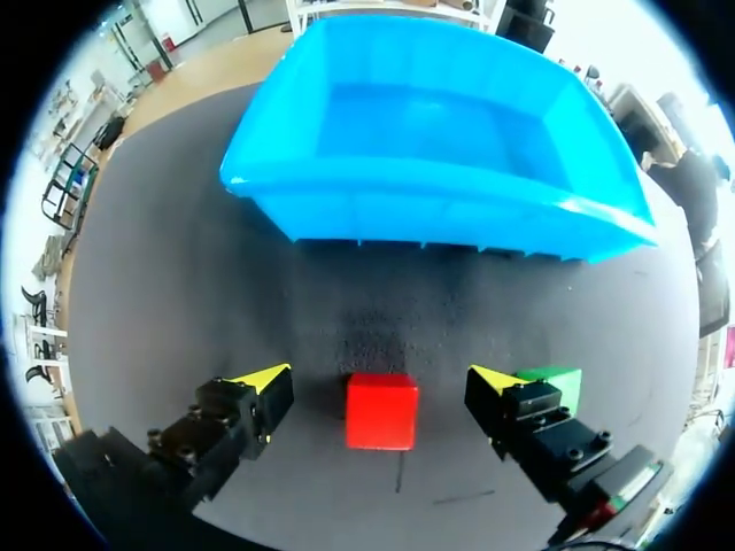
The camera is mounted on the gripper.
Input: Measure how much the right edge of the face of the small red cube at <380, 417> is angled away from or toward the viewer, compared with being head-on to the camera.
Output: Away by 3 deg.
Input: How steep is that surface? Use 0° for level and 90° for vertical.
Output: 2 deg.
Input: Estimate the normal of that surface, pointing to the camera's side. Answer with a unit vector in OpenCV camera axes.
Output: (0.00, -0.21, -0.98)
